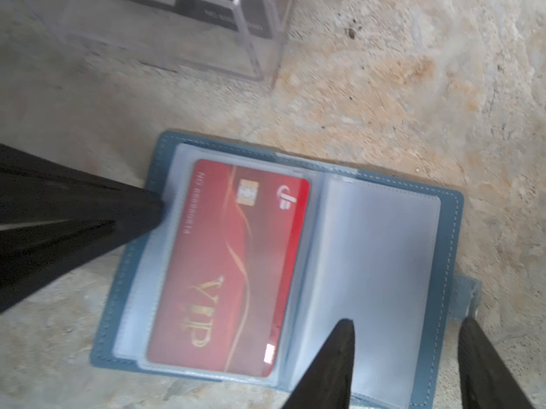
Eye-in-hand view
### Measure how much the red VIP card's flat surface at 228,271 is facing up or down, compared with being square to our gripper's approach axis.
33° up

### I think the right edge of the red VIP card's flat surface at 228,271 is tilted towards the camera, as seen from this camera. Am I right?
yep

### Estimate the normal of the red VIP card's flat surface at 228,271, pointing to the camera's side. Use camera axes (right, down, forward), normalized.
(-0.31, 0.00, -0.95)

